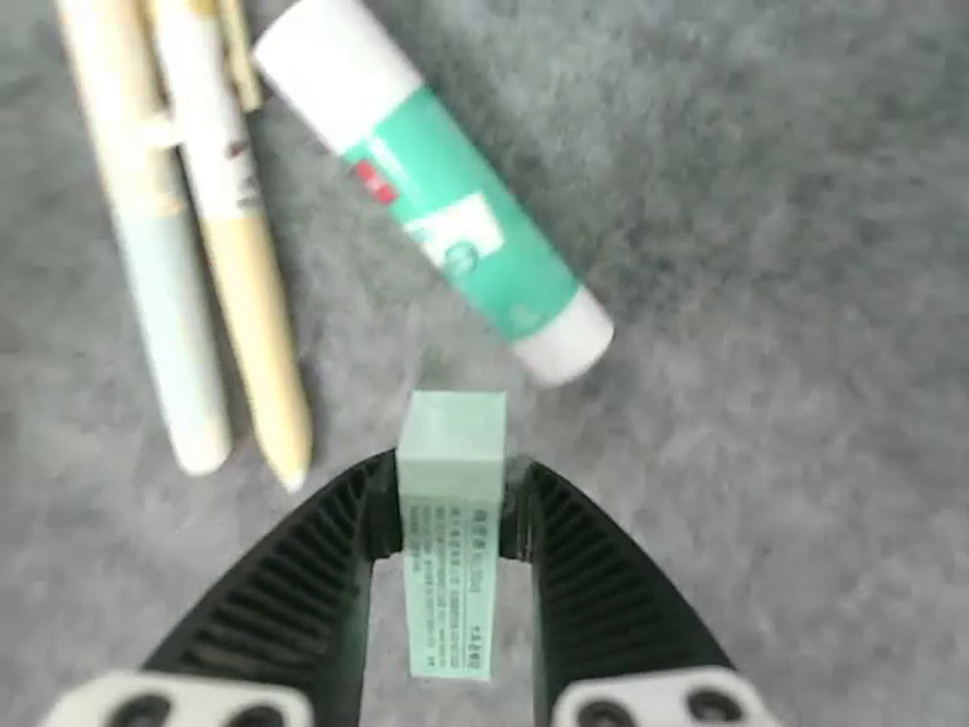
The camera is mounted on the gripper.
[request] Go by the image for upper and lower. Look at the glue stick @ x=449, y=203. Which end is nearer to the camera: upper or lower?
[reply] upper
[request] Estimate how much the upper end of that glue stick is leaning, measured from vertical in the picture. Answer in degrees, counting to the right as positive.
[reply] -40
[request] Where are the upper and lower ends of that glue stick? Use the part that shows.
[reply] x=287, y=9 and x=588, y=370
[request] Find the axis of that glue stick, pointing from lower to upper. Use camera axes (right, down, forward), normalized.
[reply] x=-0.63, y=-0.70, z=-0.33
